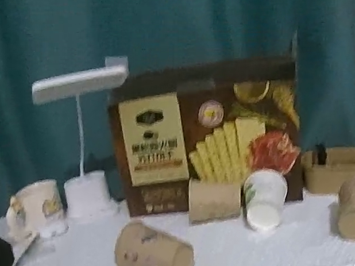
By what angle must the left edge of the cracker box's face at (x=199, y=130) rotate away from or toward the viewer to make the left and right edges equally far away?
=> turn it 10° toward the viewer
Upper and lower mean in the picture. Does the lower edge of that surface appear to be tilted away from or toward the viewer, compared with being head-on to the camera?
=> away
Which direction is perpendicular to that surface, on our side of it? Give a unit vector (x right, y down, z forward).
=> (-0.23, 0.18, -0.96)
